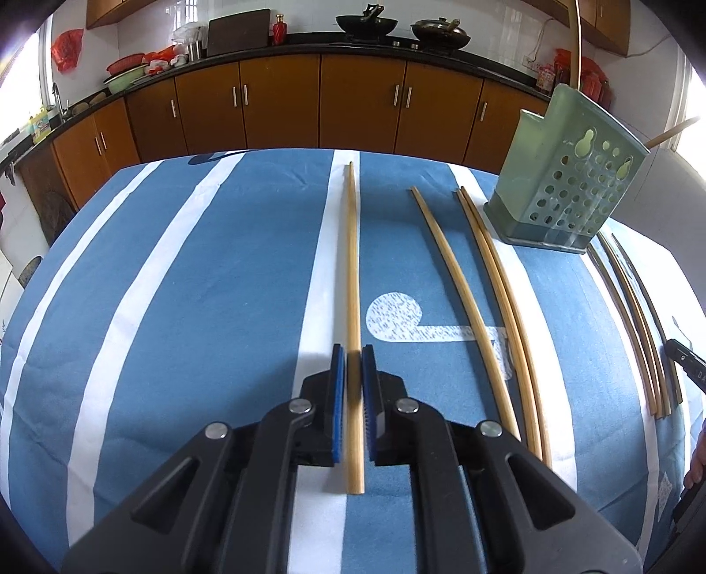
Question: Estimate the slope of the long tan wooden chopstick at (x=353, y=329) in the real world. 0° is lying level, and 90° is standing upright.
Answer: 2°

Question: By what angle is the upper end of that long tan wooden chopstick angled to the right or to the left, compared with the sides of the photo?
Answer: 1° left

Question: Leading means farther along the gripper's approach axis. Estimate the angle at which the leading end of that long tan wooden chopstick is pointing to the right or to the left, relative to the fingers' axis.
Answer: 0°

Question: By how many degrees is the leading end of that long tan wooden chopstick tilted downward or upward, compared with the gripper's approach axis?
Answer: 34° up

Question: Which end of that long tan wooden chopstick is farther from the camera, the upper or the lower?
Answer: Upper

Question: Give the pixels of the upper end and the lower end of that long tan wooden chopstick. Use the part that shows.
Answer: (x=351, y=162) and (x=355, y=493)

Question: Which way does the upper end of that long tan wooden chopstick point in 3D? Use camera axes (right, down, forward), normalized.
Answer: [-0.01, -0.75, 0.66]

